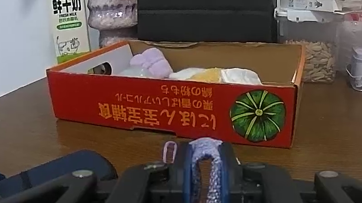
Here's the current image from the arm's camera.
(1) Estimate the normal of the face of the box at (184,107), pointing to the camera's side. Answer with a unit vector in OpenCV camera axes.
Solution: (-0.37, 0.39, -0.85)
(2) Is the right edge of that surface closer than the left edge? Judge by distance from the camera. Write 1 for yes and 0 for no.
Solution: 1
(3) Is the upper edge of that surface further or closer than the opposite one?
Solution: Closer
